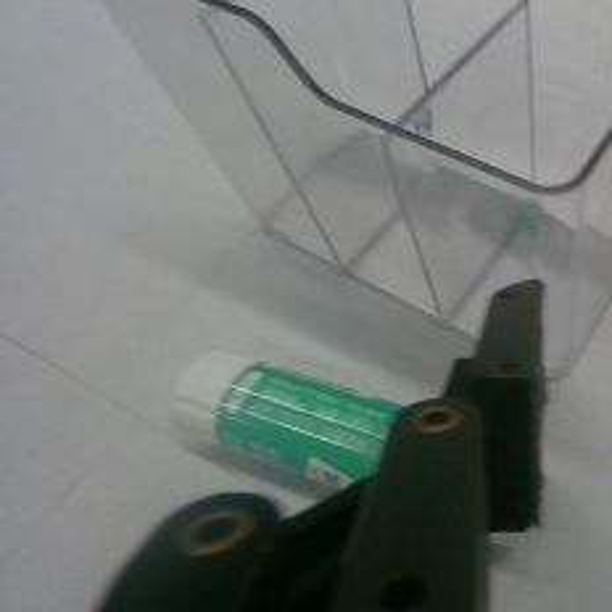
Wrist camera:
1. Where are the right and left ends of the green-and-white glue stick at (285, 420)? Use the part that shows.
(381, 456) and (178, 381)
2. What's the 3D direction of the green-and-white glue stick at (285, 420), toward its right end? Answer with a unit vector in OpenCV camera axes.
x=0.81, y=0.29, z=-0.52
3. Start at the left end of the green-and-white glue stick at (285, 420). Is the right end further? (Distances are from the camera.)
no
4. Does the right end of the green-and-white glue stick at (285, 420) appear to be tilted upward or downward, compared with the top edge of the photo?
down
